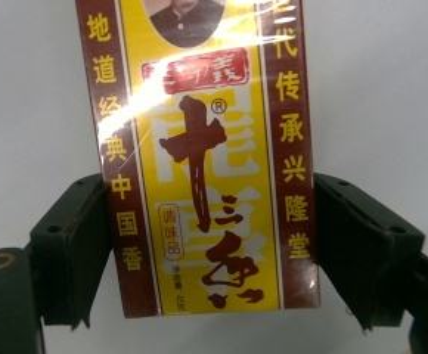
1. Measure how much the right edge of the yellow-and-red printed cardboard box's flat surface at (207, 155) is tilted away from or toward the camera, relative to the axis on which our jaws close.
5 degrees toward.
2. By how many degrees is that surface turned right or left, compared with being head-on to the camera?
1 degree right.
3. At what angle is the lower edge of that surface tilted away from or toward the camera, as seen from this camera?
7 degrees away.
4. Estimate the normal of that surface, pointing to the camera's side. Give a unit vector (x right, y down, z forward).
(0.03, 0.19, -0.98)
